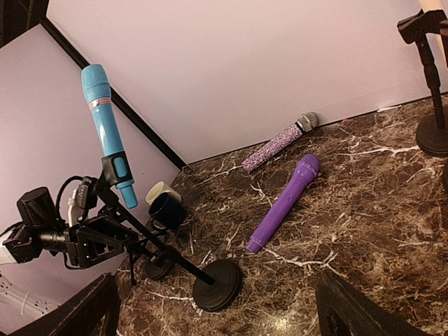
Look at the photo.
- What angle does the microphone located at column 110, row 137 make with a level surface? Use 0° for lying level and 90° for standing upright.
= 61 degrees
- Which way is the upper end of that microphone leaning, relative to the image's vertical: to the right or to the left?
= left
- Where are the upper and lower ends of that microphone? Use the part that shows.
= column 91, row 65 and column 134, row 207
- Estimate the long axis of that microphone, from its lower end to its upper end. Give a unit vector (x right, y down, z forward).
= [-0.28, -0.94, -0.19]
